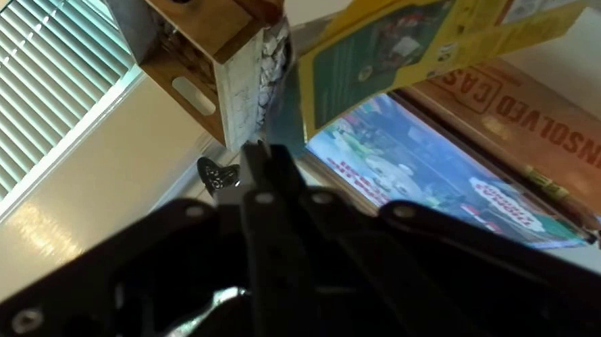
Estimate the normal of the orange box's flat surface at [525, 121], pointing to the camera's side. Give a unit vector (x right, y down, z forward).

(0.04, -0.19, -0.98)

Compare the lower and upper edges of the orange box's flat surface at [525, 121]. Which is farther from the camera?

The upper edge.

